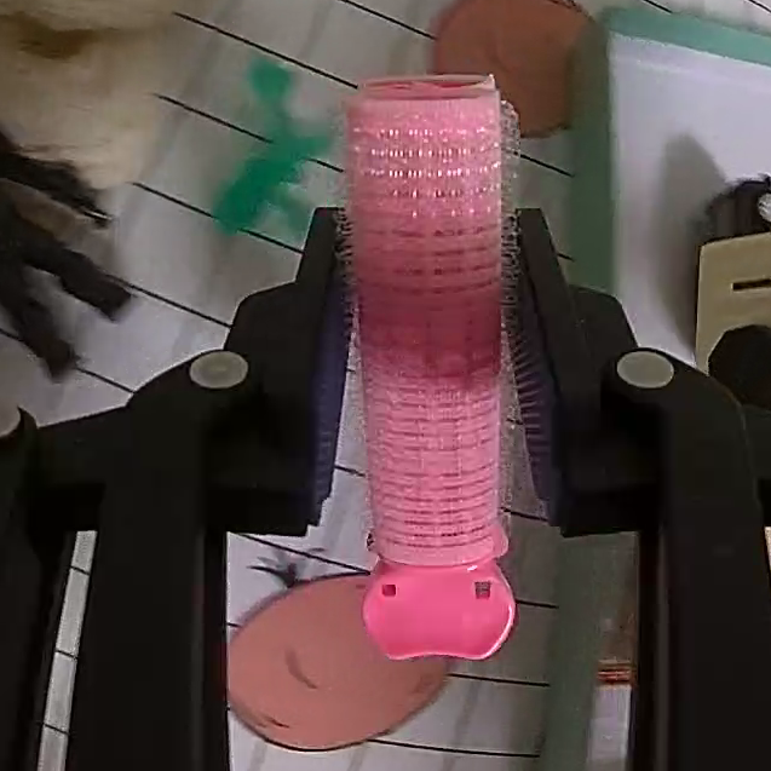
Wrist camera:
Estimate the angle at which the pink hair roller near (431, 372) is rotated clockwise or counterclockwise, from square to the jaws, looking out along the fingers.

counterclockwise by 3 degrees

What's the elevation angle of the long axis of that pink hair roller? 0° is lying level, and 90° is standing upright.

27 degrees

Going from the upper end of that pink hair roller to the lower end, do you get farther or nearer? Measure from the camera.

farther

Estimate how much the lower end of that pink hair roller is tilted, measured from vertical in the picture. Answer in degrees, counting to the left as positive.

-3

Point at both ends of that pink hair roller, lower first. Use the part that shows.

(445, 660) and (417, 77)

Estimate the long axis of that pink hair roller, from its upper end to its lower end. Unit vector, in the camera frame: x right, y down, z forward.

(0.06, 0.88, 0.48)

